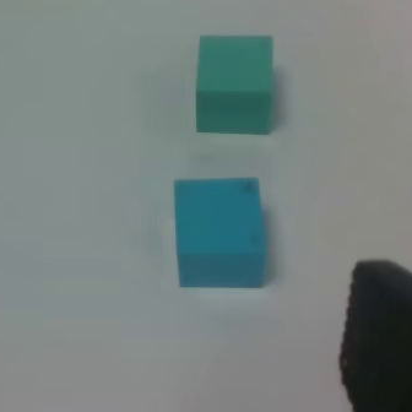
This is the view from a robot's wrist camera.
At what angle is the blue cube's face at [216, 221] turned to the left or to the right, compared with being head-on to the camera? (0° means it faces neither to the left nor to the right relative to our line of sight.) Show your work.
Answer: Normal (right, down, forward): [0.01, -0.44, -0.90]
Result: 1° to the right
